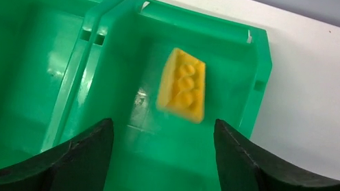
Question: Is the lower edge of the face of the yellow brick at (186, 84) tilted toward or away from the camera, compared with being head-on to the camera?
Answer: Toward

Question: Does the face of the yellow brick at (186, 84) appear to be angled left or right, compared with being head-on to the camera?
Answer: Right

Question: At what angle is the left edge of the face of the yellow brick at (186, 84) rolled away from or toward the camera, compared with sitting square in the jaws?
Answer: Toward by 18 degrees

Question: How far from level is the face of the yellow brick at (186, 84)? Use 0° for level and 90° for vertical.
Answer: 23 degrees

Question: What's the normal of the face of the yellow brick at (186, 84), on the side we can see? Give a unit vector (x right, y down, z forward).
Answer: [0.30, -0.24, -0.92]

